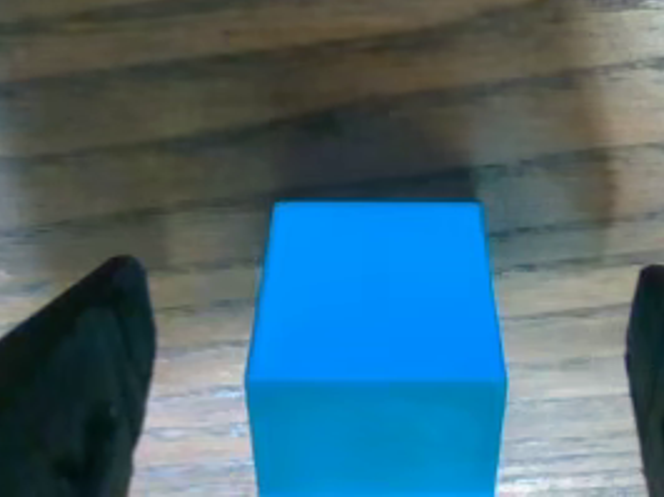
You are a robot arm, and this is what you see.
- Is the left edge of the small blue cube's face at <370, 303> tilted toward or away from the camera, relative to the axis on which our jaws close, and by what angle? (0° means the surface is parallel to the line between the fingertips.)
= 0 degrees
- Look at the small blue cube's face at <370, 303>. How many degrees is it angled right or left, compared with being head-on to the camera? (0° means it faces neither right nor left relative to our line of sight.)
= 0 degrees
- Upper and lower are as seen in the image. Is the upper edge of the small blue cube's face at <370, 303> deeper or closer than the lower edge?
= deeper
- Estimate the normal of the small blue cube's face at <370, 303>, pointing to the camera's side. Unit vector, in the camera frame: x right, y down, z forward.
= x=-0.03, y=-0.67, z=-0.74
